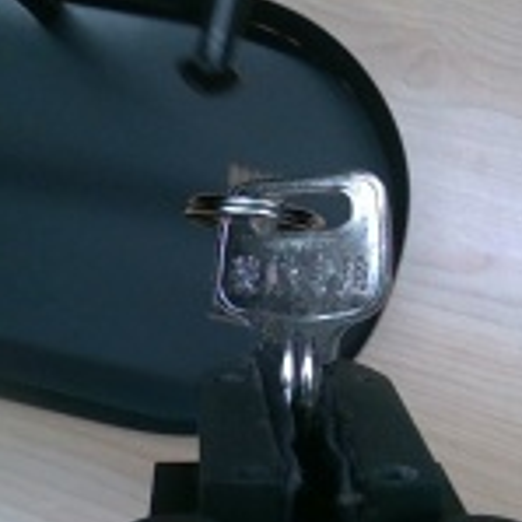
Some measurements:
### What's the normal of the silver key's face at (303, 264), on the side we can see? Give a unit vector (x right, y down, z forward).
(-0.10, -0.06, -0.99)

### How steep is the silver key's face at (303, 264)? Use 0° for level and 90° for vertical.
3 degrees

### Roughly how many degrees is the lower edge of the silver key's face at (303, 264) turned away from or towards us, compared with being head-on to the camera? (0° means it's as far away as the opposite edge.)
3 degrees towards

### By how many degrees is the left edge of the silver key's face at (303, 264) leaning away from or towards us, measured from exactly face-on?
3 degrees away

